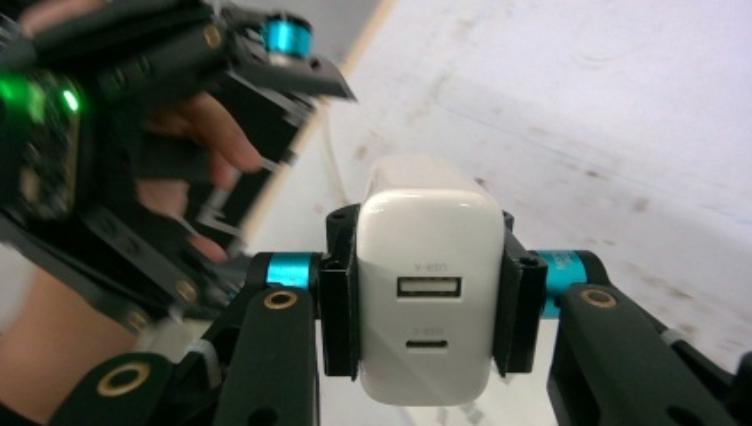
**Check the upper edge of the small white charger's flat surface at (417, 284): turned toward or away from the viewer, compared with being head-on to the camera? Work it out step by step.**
Normal (right, down, forward): x=-0.04, y=0.29, z=-0.96
Result: Toward.

